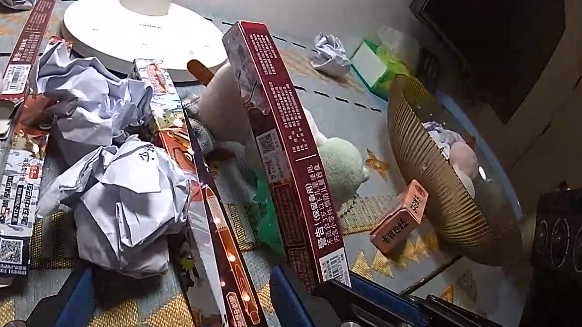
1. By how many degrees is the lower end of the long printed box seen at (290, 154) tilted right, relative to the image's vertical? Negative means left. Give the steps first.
Ends: lower (323, 293); upper (241, 21)
Result: 17
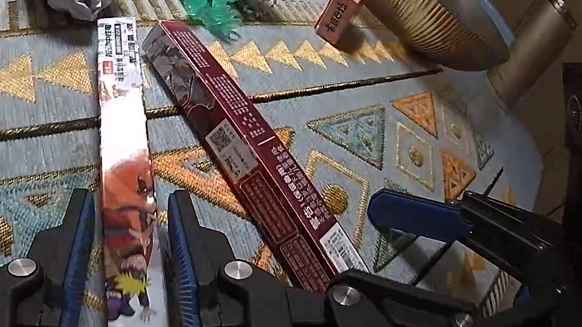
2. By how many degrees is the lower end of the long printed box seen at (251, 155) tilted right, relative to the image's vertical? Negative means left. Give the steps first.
Ends: lower (336, 290); upper (156, 25)
Result: 34
